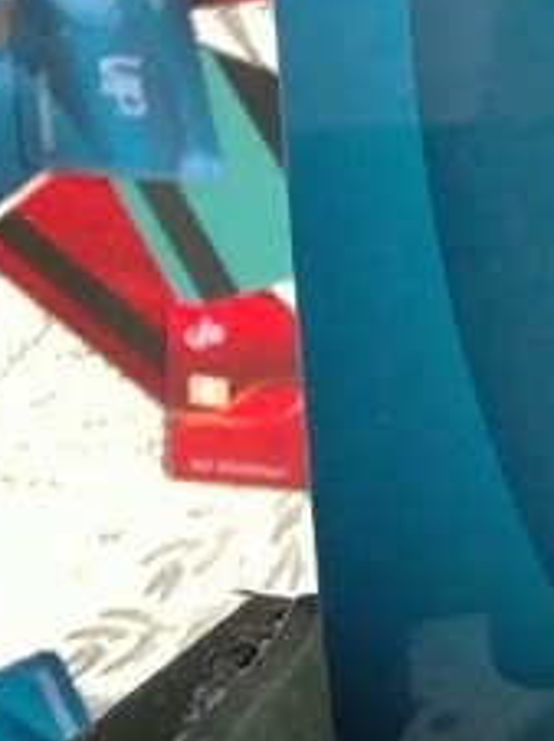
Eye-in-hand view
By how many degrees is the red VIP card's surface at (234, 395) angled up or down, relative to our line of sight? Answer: 28° up.
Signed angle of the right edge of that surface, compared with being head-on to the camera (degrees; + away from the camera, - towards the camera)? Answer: 24
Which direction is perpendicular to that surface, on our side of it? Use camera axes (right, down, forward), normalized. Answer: x=0.39, y=-0.45, z=-0.81
